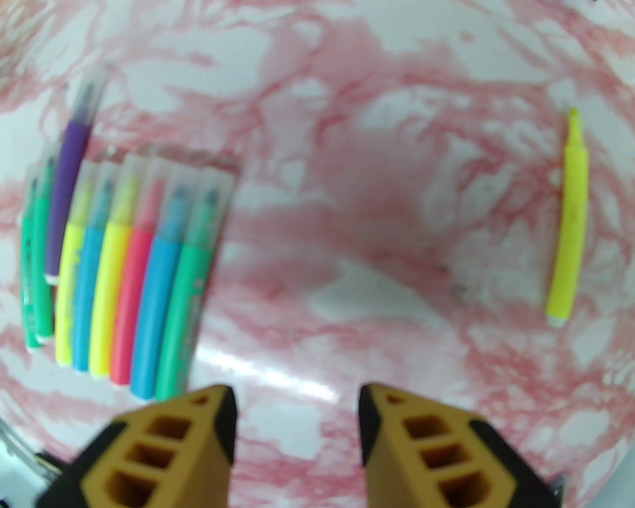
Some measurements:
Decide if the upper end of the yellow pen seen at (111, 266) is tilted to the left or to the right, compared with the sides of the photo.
To the right.

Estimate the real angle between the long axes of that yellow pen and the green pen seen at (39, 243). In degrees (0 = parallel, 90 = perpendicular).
8 degrees.

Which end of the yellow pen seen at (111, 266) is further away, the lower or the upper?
The lower end.

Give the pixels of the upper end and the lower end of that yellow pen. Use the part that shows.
(137, 155) and (100, 377)

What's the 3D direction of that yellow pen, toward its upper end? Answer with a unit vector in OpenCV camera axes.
(0.30, -0.95, -0.10)

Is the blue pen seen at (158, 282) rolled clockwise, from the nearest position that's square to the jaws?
Yes.

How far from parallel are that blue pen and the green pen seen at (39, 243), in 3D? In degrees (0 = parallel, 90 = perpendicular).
9 degrees.

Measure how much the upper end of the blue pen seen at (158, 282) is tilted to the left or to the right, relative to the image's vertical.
To the right by 12 degrees.

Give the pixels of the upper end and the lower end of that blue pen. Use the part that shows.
(189, 167) and (140, 398)

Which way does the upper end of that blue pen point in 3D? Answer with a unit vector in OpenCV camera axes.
(0.29, -0.95, -0.06)

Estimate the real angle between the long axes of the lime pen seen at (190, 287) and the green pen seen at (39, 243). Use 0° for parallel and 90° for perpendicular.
8 degrees.

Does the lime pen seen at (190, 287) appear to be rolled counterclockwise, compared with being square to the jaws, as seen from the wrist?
No.

